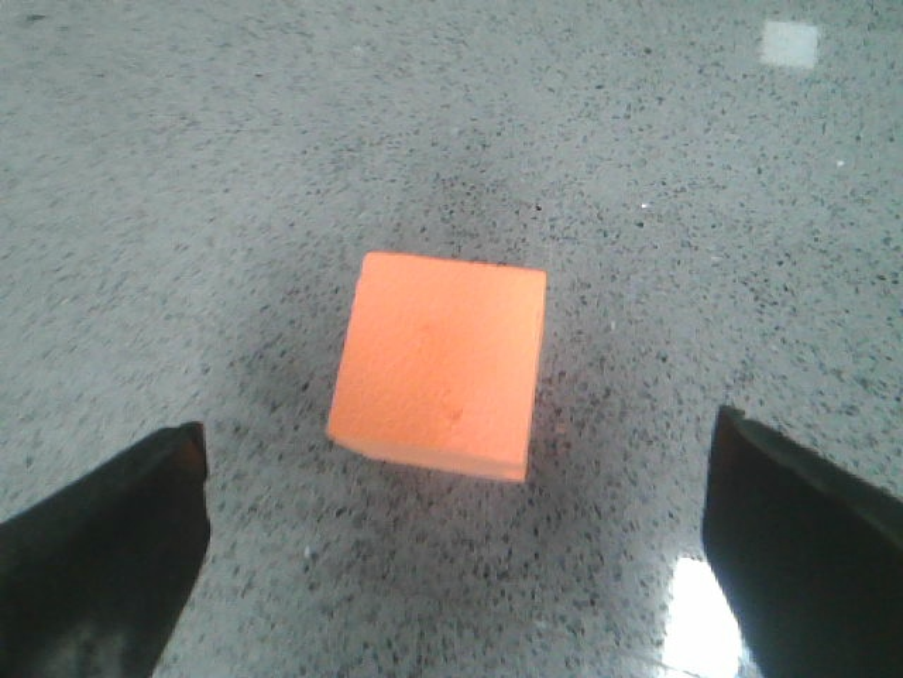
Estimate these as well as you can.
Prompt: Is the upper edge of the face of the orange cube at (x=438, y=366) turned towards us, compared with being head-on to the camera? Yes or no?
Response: no

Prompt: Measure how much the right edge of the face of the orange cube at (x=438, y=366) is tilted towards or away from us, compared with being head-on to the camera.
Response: towards us by 7 degrees

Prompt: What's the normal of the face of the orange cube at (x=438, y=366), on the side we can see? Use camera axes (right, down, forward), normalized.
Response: [-0.11, -0.28, -0.95]

